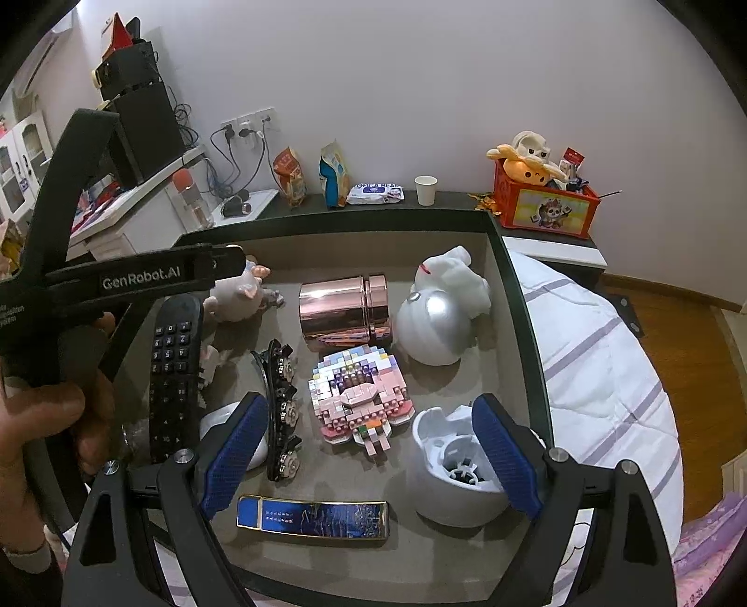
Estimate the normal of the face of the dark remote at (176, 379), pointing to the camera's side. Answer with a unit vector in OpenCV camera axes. x=-0.07, y=-0.42, z=-0.91
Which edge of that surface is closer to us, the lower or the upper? lower
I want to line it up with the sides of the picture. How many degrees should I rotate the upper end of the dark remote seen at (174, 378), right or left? turn it left by 3 degrees
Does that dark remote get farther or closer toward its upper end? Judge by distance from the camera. farther
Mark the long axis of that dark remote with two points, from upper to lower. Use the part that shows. (183, 292) and (175, 465)
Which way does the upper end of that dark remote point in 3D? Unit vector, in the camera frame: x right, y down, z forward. x=-0.11, y=-0.91, z=0.41
